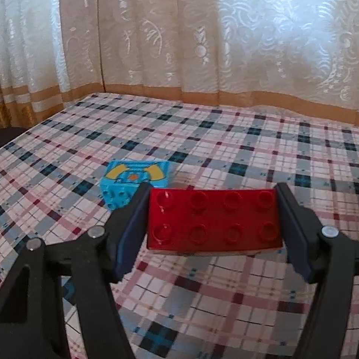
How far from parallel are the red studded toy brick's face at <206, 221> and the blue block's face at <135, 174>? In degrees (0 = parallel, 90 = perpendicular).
27 degrees.

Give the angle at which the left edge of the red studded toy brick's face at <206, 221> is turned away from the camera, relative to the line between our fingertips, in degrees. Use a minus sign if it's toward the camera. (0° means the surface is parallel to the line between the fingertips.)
1

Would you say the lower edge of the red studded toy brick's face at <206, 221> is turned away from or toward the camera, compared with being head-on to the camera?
Toward the camera.

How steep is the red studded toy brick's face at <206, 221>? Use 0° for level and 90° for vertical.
26 degrees.

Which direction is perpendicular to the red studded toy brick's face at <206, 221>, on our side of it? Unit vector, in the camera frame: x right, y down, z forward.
x=-0.13, y=-0.39, z=-0.91

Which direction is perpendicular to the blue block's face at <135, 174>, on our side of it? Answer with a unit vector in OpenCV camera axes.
x=-0.07, y=-0.76, z=-0.65

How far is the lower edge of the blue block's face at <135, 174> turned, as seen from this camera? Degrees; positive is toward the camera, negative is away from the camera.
52

